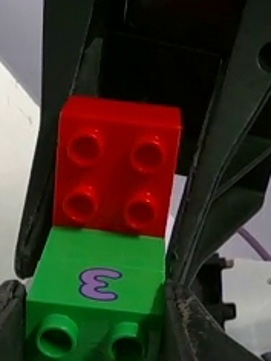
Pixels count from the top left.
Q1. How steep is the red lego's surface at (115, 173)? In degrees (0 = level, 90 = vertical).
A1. 72 degrees.

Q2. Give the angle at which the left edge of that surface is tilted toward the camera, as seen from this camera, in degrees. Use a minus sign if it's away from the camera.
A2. -3

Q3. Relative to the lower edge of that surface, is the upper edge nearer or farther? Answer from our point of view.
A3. Nearer.

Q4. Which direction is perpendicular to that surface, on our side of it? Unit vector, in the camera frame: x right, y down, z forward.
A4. [-0.02, 0.26, -0.97]

